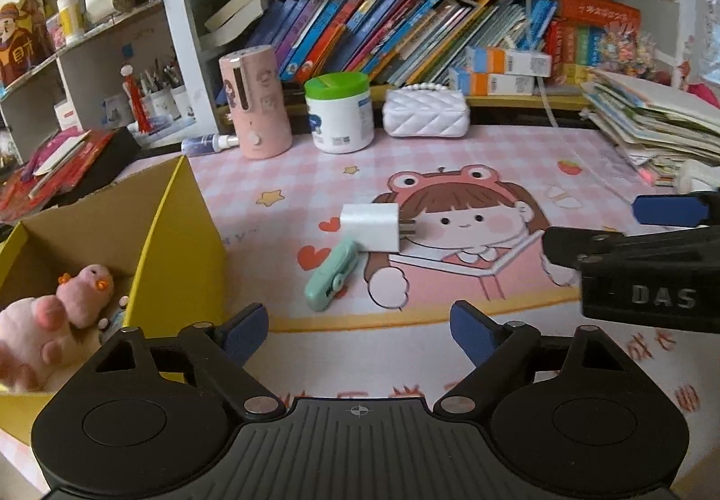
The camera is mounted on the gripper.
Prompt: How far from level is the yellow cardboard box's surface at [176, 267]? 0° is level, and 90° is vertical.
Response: 90°

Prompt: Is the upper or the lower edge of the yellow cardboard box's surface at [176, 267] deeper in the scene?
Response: upper

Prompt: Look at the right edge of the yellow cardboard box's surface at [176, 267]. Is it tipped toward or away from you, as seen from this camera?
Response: away

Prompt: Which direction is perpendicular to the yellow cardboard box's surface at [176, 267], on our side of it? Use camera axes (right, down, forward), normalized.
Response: [0.96, -0.25, 0.11]

